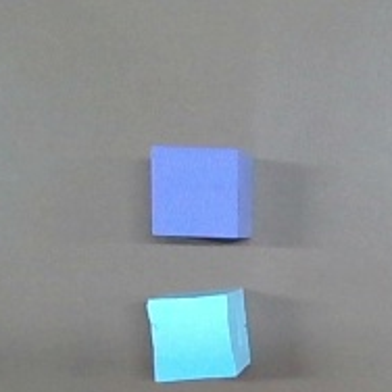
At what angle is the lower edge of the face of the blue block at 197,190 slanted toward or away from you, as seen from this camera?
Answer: toward by 1°
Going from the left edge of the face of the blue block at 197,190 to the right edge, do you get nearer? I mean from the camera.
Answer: yep
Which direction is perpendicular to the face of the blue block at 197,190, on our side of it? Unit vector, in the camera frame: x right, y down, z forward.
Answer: (-0.24, -0.02, -0.97)
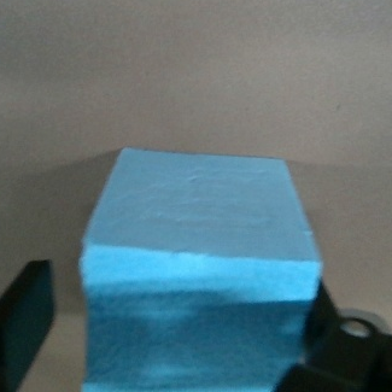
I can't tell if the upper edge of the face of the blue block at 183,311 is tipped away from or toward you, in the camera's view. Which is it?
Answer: toward
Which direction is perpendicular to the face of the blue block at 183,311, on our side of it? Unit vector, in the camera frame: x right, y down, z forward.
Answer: (0.07, 0.48, -0.87)
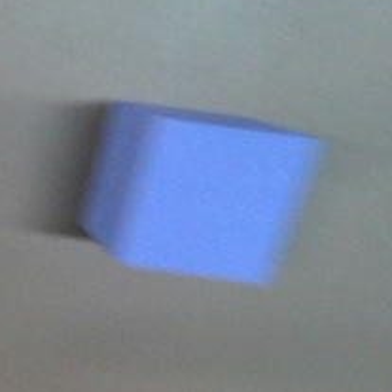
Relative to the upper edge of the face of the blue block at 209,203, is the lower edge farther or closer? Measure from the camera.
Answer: farther
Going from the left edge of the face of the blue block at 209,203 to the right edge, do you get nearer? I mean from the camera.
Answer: nope
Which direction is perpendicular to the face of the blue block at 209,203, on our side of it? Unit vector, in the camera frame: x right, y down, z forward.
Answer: (0.34, 0.24, -0.91)
